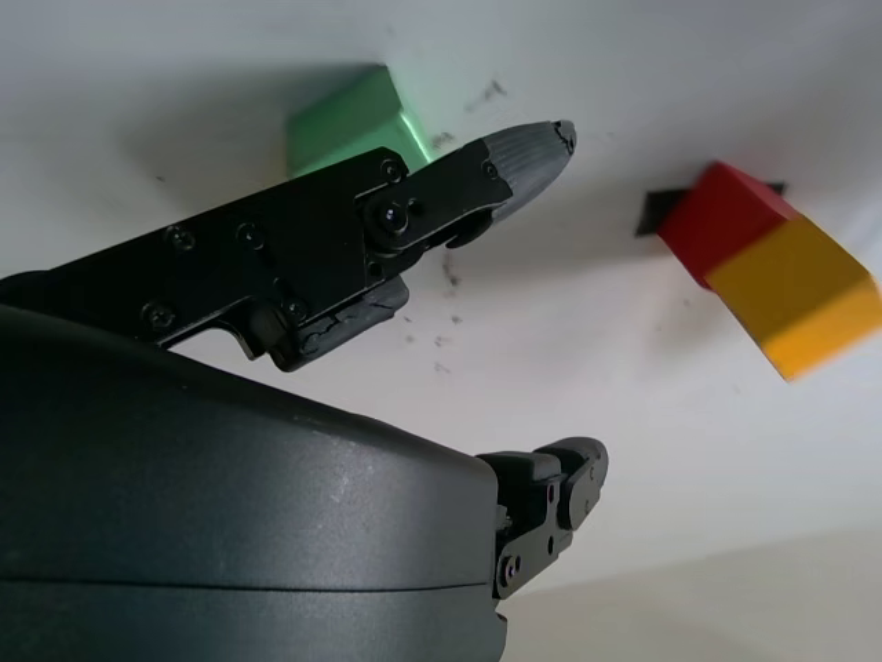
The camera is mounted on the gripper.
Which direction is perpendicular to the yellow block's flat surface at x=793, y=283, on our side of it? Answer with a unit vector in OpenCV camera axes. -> [-0.72, -0.28, -0.63]
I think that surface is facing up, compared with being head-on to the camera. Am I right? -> Yes.
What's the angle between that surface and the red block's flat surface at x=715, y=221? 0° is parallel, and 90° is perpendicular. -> 16°.
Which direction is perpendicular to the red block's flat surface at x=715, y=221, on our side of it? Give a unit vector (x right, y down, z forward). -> [-0.88, -0.27, -0.40]
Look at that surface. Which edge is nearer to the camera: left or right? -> The right edge.
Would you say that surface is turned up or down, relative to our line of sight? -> Up.
